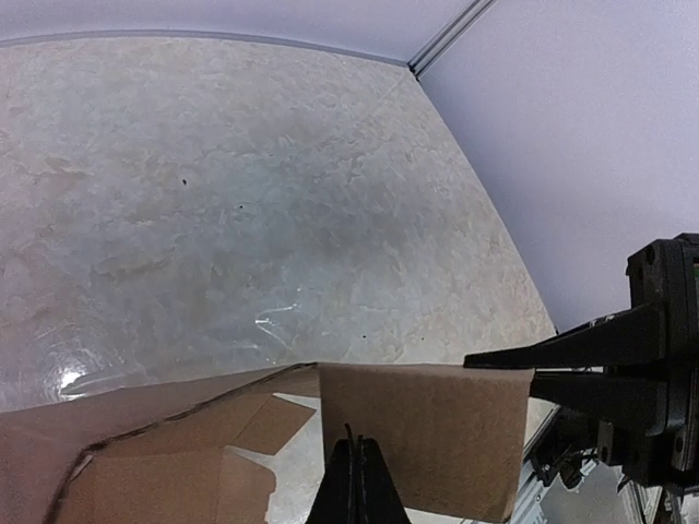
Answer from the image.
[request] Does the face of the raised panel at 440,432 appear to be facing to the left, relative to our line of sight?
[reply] Yes
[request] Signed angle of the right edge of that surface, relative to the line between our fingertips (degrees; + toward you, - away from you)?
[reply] 26
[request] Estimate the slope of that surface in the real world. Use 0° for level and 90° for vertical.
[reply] 64 deg
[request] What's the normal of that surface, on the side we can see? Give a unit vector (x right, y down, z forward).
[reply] (-0.44, 0.00, -0.90)
